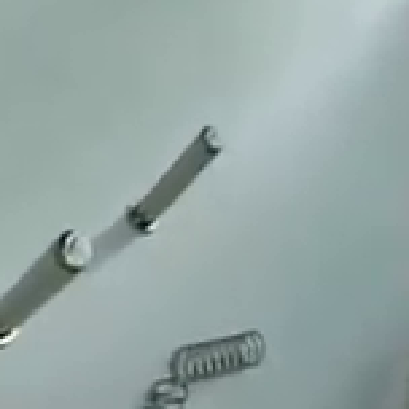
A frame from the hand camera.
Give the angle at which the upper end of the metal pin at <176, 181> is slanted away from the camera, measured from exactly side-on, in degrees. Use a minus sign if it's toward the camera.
-37
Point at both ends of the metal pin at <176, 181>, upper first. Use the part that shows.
<217, 133> and <132, 226>
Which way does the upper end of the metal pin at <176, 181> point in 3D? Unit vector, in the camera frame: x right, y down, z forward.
x=0.61, y=-0.53, z=-0.58
